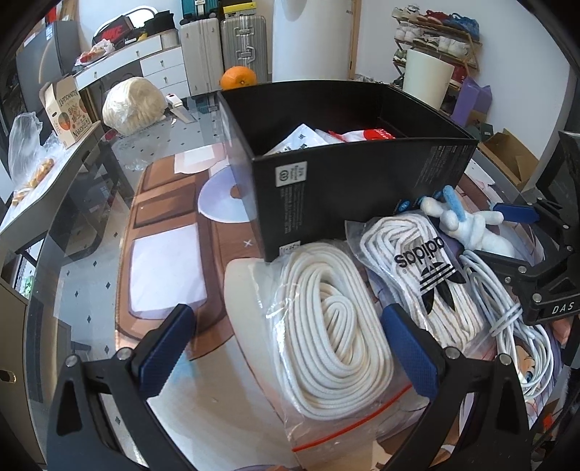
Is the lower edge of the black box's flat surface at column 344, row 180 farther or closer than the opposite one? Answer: Farther.
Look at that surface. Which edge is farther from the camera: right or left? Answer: The right edge.
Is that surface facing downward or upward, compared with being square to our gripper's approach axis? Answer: Downward.
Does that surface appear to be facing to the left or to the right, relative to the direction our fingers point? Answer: To the right.
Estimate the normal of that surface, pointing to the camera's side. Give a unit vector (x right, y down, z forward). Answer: x=0.36, y=0.73, z=-0.58
